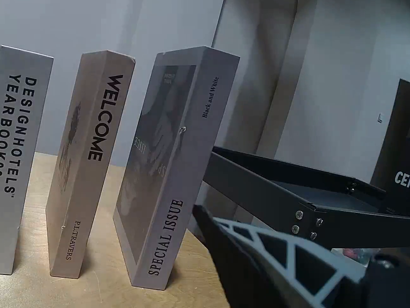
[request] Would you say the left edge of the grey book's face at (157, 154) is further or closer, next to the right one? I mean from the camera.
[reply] further
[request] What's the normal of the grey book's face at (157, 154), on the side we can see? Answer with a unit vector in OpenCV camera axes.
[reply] x=-0.87, y=-0.20, z=-0.46
